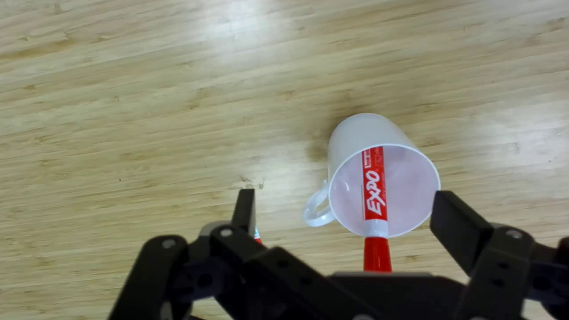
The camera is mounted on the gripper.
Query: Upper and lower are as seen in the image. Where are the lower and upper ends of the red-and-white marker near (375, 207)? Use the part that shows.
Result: (378, 271) and (372, 147)
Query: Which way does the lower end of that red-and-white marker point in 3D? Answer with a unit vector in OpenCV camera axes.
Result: (-0.06, 0.92, -0.39)
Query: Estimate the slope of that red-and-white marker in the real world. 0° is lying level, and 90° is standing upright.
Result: 48°
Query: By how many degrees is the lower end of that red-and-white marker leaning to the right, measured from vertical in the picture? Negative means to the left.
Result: 3
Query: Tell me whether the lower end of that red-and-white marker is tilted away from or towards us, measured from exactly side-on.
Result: towards
